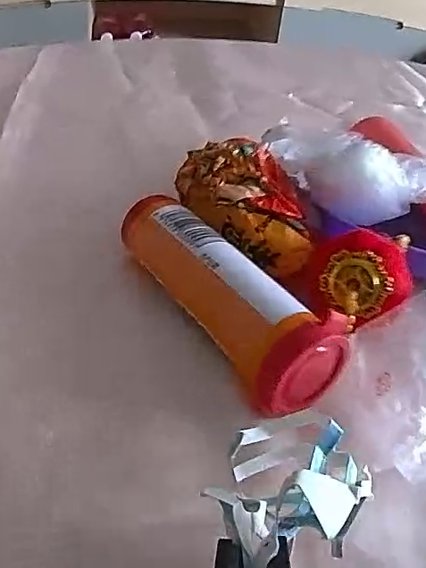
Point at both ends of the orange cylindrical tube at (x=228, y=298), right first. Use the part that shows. (x=323, y=392) and (x=132, y=207)
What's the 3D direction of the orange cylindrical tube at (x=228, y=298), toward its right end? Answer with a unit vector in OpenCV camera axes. [0.56, 0.55, -0.62]
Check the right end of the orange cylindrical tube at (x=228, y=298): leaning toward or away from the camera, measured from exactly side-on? toward the camera
